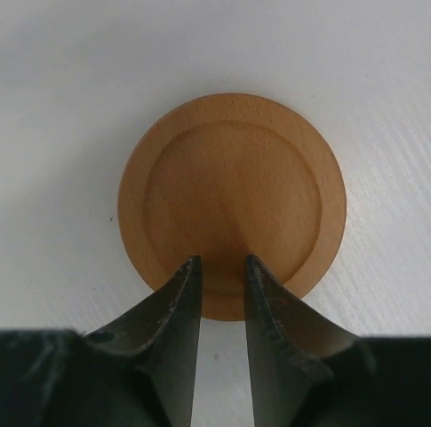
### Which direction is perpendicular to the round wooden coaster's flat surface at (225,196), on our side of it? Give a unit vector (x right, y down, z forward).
[-0.11, 0.14, -0.98]

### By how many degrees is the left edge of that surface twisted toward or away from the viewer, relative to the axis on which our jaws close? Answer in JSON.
{"direction": "away", "degrees": 5}

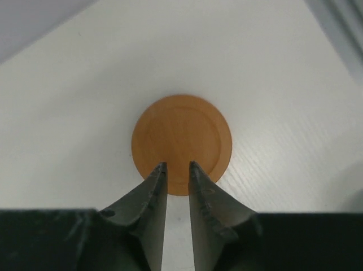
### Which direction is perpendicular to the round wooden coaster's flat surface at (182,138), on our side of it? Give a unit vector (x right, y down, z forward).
[-0.06, -0.03, -1.00]

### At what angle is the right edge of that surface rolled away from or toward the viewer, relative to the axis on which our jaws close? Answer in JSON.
{"direction": "toward", "degrees": 3}

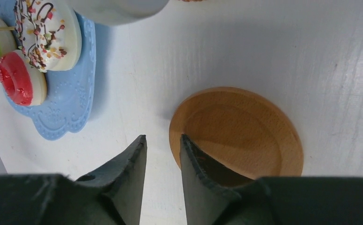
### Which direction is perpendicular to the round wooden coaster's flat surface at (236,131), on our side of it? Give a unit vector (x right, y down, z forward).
[-0.51, 0.33, -0.80]

